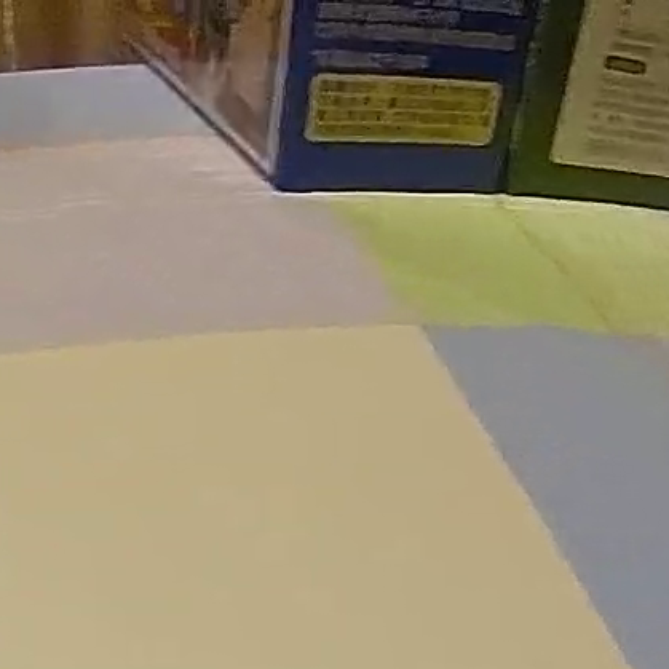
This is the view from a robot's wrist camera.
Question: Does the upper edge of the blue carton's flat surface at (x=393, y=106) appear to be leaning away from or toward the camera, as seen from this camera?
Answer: Toward the camera.

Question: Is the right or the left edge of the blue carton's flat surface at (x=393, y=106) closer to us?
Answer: The left edge.

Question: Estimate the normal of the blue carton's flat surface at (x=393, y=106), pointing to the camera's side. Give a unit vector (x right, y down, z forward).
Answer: [0.37, 0.47, -0.80]

